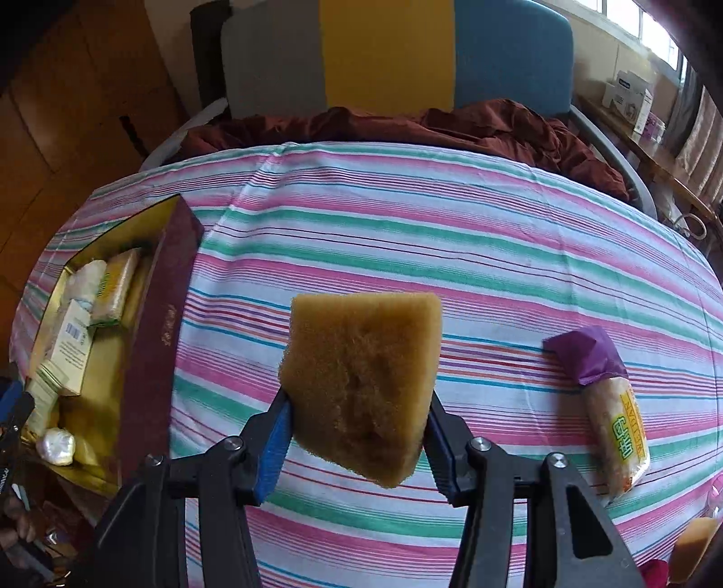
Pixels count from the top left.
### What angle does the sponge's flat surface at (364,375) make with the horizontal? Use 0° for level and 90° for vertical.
31°.

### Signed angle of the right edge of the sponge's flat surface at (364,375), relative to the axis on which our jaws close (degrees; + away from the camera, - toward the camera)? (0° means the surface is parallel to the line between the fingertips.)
-26

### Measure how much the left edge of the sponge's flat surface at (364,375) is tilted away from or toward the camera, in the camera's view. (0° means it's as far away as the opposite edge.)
Away by 24°.

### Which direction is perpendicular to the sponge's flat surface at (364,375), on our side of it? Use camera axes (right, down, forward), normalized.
[-0.42, -0.13, -0.90]

